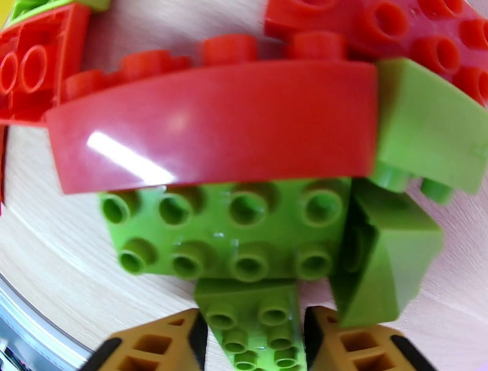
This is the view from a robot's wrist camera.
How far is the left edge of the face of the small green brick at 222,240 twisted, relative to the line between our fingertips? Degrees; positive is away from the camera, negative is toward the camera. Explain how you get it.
Normal (right, down, forward): [-0.07, 0.41, -0.91]
Line between the fingertips: [1.00, -0.01, -0.03]
Result: 3

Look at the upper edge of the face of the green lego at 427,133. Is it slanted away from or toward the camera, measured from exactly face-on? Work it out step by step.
Normal (right, down, forward): [-0.07, 0.36, -0.93]
Result: toward the camera

